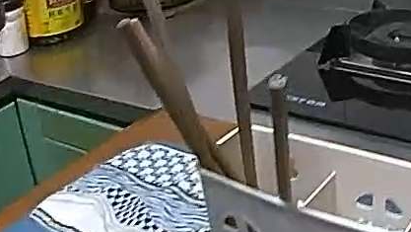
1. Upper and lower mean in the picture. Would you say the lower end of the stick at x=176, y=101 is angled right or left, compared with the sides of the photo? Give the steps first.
Ends: lower x=226, y=185; upper x=128, y=17
Result: right
